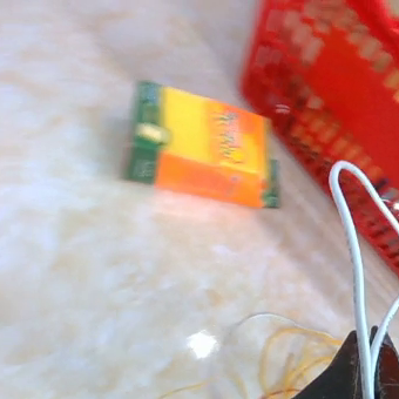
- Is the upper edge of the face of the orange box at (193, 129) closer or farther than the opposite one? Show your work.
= Normal (right, down, forward): (0.24, -0.42, -0.87)
Result: Farther.
